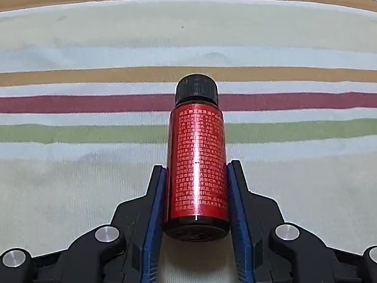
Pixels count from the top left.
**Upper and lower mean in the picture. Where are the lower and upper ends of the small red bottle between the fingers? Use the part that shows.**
column 199, row 241 and column 194, row 74

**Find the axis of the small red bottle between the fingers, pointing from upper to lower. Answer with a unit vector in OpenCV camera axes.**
x=0.01, y=0.82, z=-0.57

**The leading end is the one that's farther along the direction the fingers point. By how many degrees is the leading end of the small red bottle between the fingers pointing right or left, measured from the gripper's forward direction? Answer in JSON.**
{"direction": "left", "degrees": 1}

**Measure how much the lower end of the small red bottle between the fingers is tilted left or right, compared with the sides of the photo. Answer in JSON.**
{"direction": "right", "degrees": 2}

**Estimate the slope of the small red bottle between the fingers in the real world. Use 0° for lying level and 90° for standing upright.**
3 degrees

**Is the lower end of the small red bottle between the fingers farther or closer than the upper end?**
closer

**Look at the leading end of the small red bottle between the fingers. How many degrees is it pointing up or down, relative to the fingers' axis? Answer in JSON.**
{"direction": "up", "degrees": 32}

